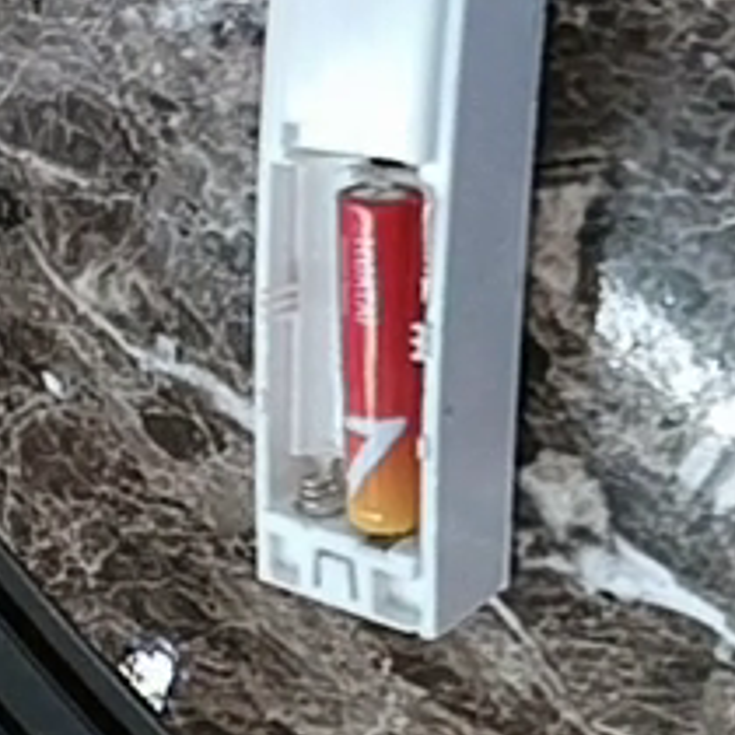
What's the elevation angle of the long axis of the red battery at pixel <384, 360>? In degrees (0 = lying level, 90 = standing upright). 4°
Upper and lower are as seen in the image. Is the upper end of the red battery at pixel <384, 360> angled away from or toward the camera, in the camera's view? toward
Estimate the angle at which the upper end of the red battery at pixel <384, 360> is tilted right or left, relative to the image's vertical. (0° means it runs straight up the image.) 0°
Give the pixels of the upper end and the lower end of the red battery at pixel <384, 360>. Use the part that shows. <387, 183> and <385, 537>
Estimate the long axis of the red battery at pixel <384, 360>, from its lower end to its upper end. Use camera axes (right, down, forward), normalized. [0.00, -0.94, -0.33]
